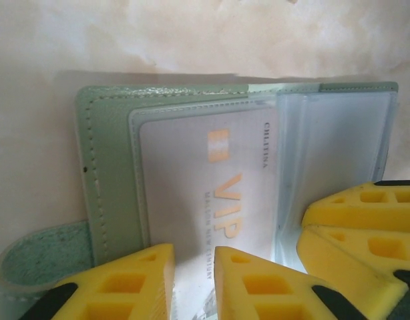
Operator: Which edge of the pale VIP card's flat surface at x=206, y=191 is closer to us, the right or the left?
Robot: Left.
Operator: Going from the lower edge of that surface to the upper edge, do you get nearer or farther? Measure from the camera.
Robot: Nearer.
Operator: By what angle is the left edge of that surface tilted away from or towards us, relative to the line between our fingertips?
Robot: Towards by 27 deg.
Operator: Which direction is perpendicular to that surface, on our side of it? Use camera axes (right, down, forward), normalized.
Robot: [0.49, 0.21, -0.84]
